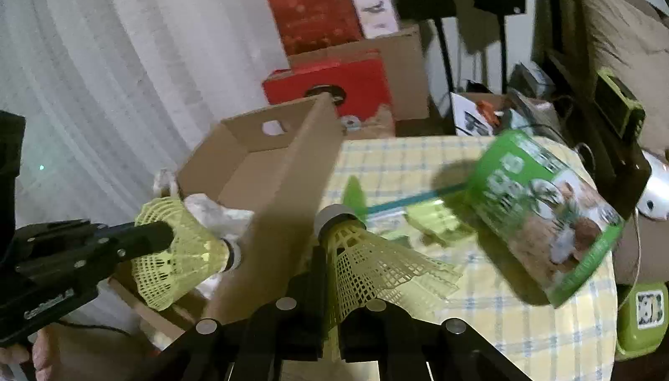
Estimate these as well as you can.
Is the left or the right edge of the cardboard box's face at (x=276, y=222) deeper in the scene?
The right edge
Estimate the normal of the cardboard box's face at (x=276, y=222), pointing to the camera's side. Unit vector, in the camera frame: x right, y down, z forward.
x=0.94, y=0.00, z=-0.35
